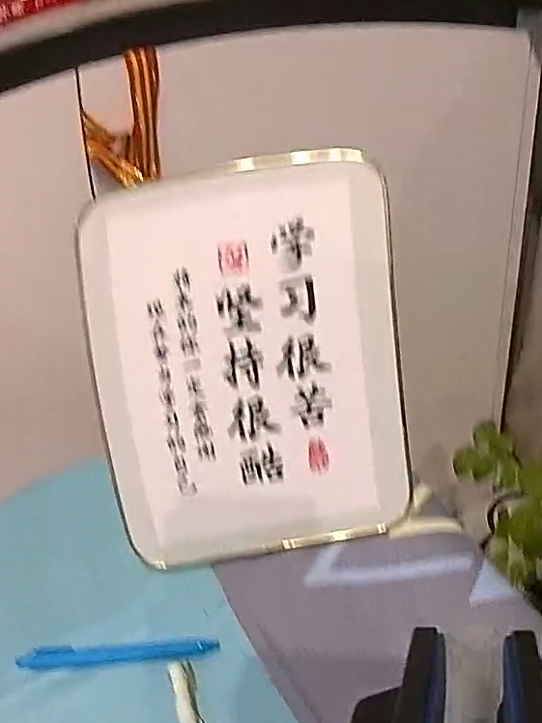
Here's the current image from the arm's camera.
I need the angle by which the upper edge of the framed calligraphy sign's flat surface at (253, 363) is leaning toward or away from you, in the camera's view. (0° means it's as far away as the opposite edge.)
6° toward me
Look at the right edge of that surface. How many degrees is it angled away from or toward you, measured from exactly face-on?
4° toward me
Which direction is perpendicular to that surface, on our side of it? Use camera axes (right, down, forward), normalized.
x=-0.03, y=0.10, z=-0.99
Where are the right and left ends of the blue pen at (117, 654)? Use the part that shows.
(219, 645) and (15, 661)
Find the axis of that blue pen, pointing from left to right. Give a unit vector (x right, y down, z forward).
x=0.99, y=-0.09, z=-0.06
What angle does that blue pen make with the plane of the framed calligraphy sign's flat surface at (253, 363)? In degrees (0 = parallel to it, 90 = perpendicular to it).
1°
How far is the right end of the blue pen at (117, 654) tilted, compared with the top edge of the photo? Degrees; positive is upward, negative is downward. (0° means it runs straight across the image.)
4
